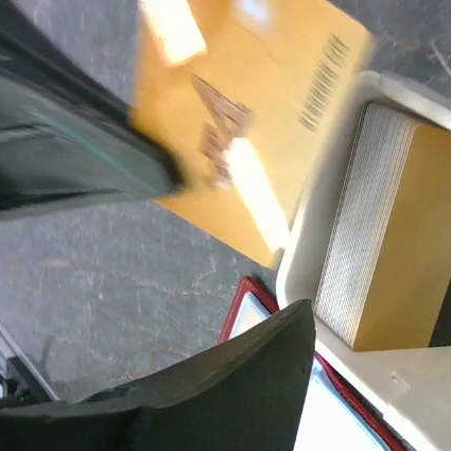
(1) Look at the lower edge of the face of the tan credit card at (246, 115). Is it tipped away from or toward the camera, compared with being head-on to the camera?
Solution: away from the camera
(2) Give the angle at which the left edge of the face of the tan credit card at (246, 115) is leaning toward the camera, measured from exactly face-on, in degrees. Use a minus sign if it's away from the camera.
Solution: -35
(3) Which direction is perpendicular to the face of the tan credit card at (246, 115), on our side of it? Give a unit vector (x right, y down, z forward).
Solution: [-0.57, 0.46, -0.68]
